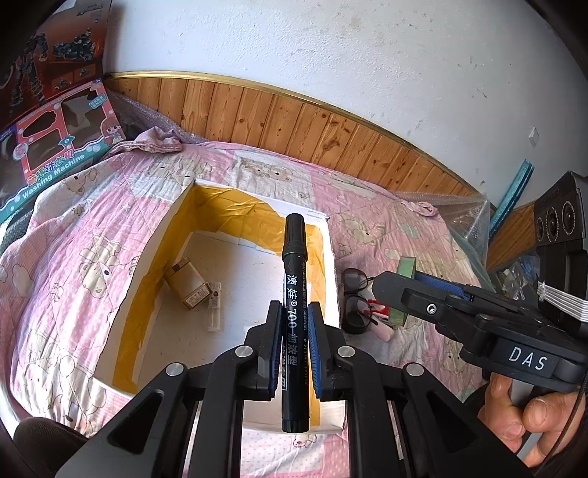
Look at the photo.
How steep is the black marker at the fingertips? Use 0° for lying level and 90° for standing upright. 10 degrees.
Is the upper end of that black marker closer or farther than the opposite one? Farther.
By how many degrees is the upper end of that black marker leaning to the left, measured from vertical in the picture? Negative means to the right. 0
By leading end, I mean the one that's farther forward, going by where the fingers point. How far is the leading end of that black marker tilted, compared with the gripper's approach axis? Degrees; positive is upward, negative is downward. 43
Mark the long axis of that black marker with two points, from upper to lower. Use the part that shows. (295, 213) and (295, 433)
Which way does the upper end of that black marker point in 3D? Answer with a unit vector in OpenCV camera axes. [0.00, -0.82, 0.57]
